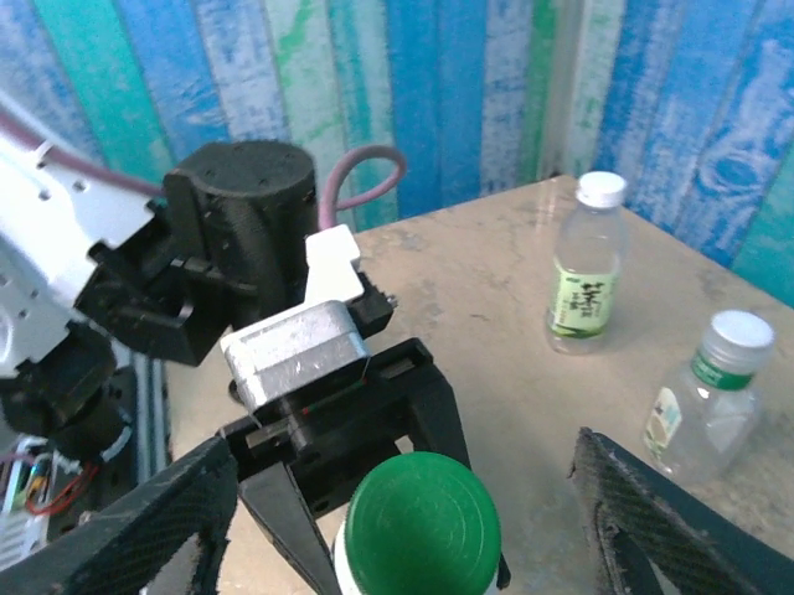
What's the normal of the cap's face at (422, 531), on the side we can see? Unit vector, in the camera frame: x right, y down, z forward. (0.01, -0.54, -0.84)
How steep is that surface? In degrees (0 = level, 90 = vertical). 18°
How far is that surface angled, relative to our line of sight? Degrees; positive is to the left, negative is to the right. -3
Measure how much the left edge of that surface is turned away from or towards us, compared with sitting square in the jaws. towards by 2°
